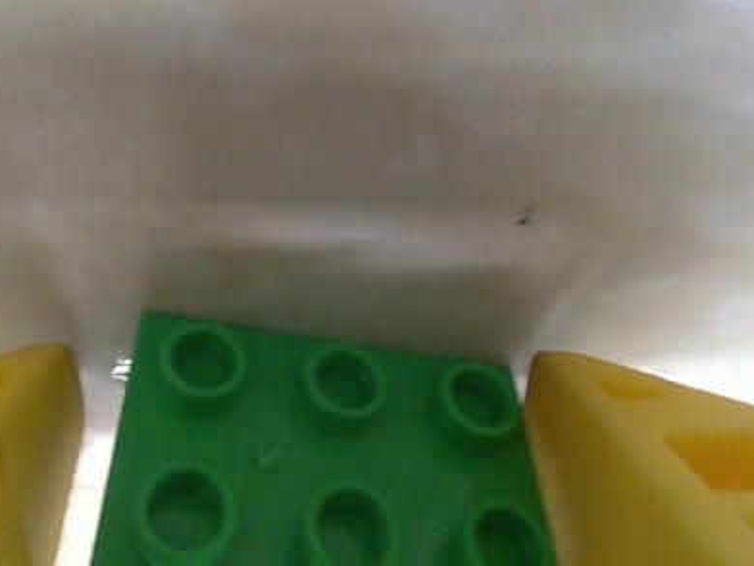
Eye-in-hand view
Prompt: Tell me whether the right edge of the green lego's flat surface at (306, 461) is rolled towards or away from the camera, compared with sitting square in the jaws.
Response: away

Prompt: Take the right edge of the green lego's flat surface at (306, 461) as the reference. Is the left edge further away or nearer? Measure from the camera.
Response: nearer

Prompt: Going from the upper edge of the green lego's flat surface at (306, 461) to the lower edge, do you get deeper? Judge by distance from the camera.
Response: no

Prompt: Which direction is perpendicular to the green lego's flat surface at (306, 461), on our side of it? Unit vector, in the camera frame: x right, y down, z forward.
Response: [0.27, -0.57, -0.78]

